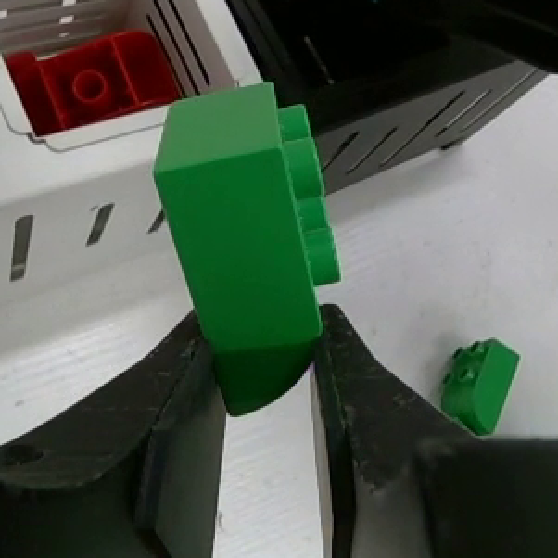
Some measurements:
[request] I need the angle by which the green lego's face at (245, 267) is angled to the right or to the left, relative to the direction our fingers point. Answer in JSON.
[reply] {"direction": "right", "degrees": 1}
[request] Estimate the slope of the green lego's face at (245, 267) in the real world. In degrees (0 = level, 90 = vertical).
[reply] 53 degrees
